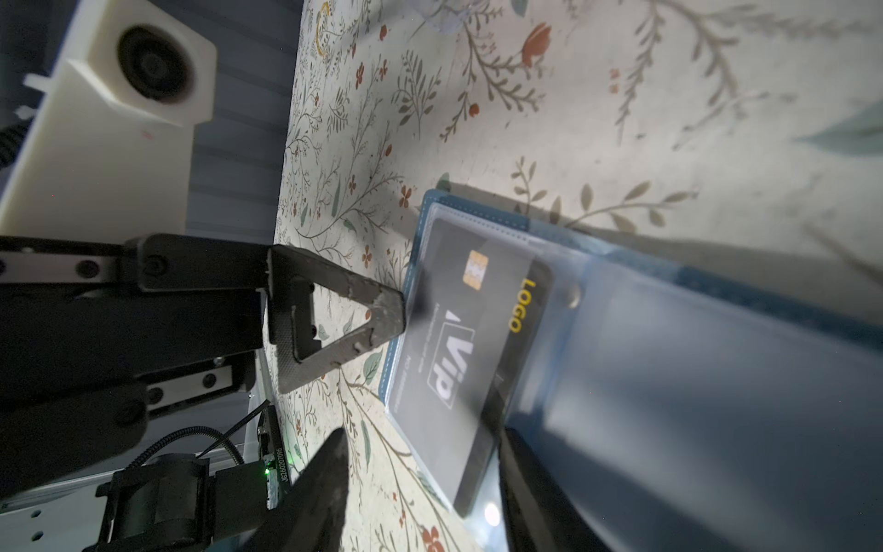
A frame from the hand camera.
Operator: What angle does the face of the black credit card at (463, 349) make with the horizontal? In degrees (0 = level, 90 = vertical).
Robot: 1°.
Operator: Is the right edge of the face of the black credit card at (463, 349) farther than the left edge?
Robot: No.
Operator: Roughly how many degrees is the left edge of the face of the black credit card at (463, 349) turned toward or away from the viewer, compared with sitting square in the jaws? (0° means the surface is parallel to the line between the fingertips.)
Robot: 55° away.
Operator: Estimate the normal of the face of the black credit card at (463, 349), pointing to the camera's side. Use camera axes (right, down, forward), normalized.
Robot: x=-0.78, y=-0.05, z=-0.62
